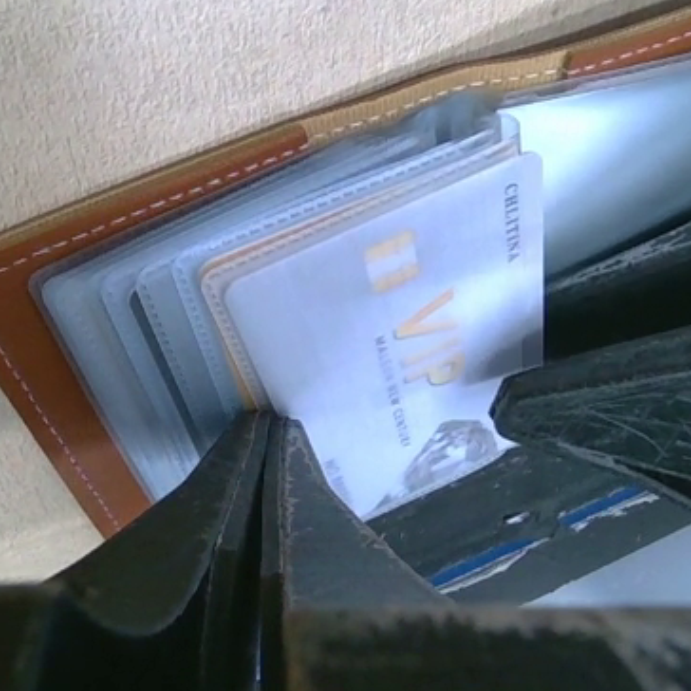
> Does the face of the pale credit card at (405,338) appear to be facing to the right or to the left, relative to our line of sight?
to the right
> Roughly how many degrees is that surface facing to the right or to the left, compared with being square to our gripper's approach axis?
22 deg to the right
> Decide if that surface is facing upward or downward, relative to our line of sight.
downward
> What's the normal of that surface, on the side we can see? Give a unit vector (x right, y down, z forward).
(0.40, 0.66, -0.63)
